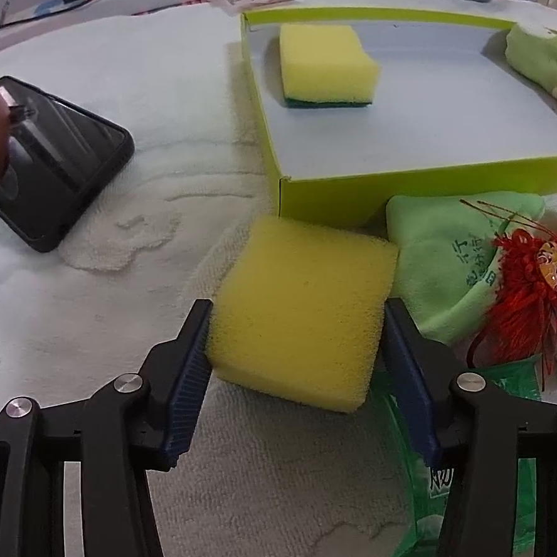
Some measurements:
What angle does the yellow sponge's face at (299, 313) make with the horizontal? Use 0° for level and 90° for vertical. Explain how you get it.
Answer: Normal (right, down, forward): [0.00, -0.54, -0.84]
Up: [-0.01, -0.44, -0.90]
Result: 6 degrees.
